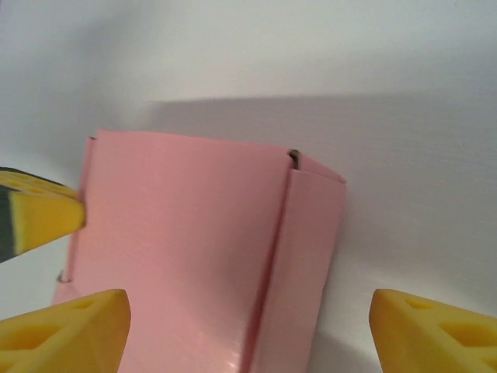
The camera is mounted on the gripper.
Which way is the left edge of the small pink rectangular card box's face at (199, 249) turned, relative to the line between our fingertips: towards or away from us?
Away.
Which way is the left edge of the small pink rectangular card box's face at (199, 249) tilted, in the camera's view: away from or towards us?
Away.
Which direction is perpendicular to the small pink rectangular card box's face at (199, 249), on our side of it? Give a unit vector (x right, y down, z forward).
(-0.62, -0.09, -0.78)
